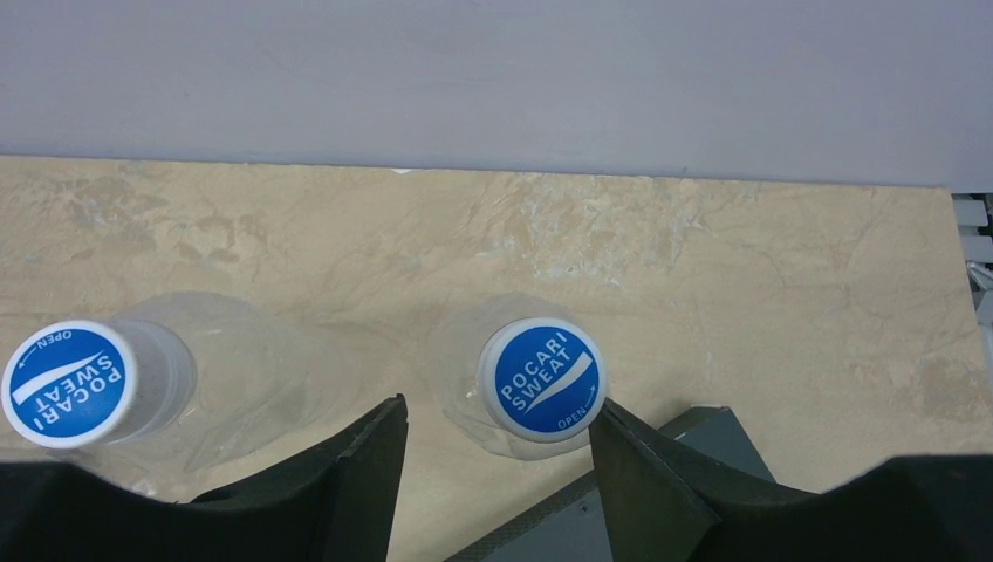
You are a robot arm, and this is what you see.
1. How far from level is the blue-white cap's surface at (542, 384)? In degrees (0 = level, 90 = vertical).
6 degrees
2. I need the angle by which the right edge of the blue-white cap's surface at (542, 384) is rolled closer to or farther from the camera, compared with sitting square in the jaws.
farther from the camera by 2 degrees
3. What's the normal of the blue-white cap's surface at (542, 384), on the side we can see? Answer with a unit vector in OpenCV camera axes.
[0.03, -0.13, -0.99]
